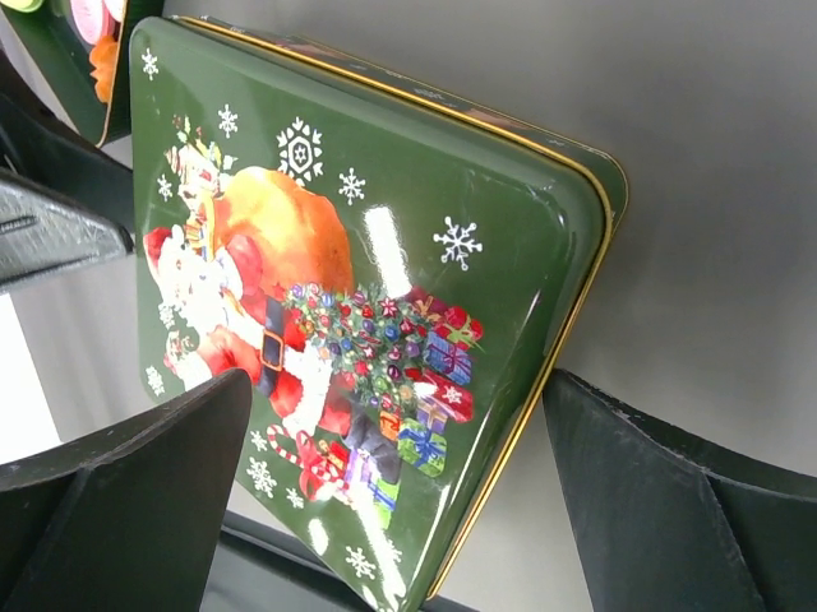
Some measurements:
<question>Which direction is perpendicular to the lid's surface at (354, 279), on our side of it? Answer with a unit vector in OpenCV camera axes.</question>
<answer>(-0.58, 0.27, -0.77)</answer>
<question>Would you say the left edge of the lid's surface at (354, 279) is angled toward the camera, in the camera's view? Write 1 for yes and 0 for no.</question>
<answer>0</answer>
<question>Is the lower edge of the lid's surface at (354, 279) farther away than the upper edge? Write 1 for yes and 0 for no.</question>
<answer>1</answer>
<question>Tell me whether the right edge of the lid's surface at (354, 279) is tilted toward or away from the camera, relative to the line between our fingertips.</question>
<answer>toward</answer>
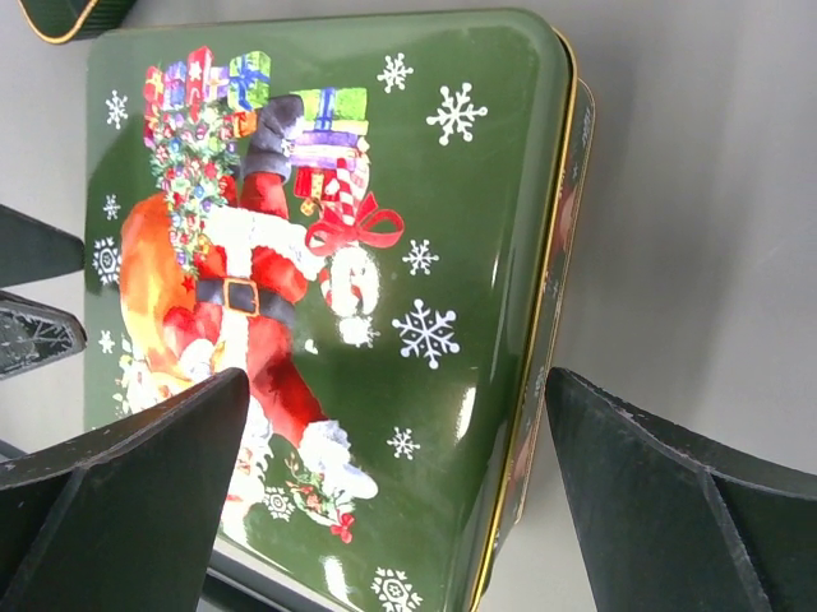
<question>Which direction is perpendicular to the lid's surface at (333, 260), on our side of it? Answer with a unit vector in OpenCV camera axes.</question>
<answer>(-0.47, 0.12, -0.88)</answer>
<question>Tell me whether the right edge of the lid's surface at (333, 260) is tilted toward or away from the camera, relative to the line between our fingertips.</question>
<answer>toward</answer>
